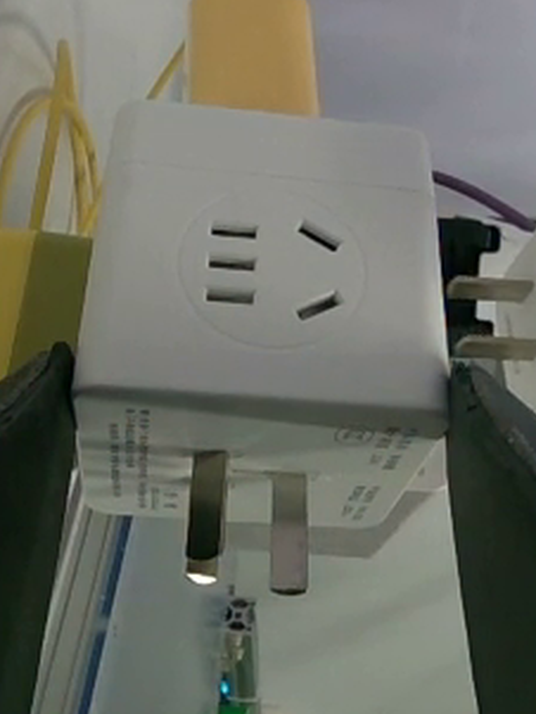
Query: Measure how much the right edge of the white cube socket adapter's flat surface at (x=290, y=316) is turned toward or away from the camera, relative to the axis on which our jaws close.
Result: away from the camera by 8 degrees
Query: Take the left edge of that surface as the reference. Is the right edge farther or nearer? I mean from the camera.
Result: farther
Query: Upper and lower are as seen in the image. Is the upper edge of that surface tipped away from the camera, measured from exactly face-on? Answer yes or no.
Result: yes
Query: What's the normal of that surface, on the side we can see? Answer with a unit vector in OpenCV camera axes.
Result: x=0.10, y=-0.45, z=-0.89
